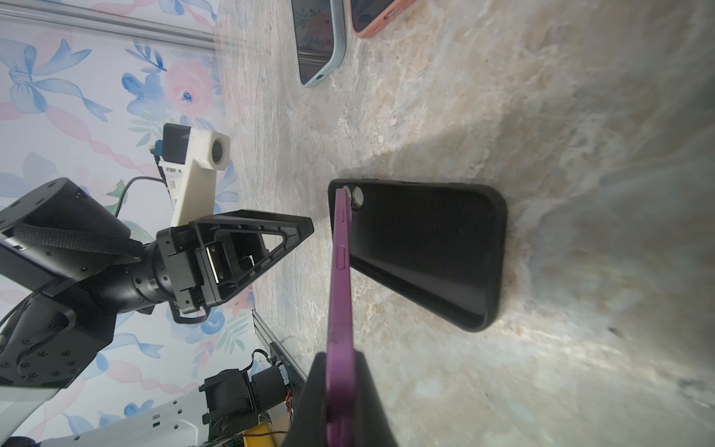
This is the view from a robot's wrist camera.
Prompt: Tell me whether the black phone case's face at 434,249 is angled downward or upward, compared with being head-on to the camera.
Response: downward

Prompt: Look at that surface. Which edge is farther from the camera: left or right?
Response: the left edge

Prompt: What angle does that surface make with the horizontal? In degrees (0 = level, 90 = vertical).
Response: 1 deg

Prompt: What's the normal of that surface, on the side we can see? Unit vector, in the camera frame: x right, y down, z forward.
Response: x=-0.80, y=0.16, z=-0.58

